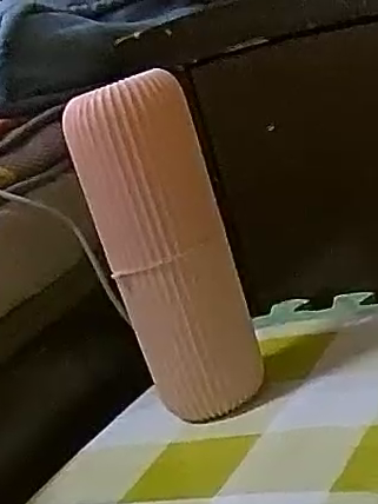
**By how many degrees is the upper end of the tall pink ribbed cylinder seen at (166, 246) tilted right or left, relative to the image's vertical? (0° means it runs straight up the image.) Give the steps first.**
Ends: upper (115, 82); lower (222, 413)
Result: 18 degrees left

